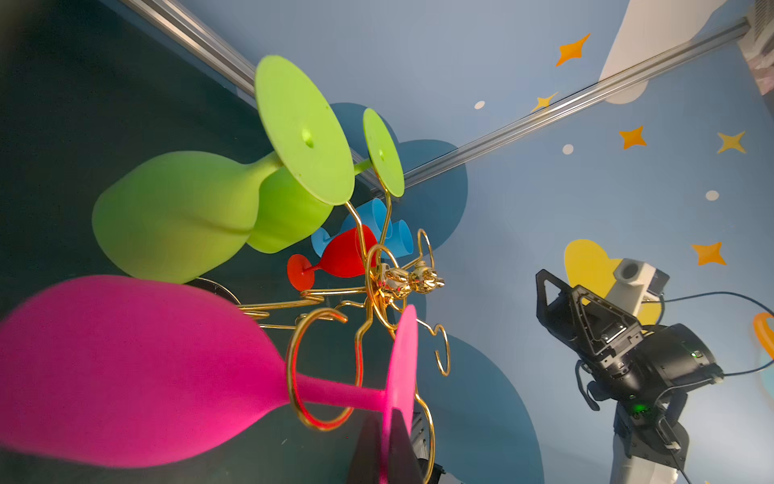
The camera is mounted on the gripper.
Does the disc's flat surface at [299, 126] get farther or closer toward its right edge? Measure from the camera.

farther

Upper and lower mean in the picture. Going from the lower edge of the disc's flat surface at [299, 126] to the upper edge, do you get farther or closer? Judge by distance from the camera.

farther

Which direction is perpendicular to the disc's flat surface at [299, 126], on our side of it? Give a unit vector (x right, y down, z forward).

(0.86, -0.29, -0.41)

